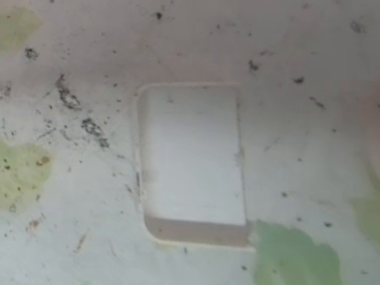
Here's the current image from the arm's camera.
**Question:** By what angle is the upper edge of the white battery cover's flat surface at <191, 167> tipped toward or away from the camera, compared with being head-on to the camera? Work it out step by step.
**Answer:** Normal (right, down, forward): (0.22, 0.10, -0.97)
Result: toward by 9 degrees

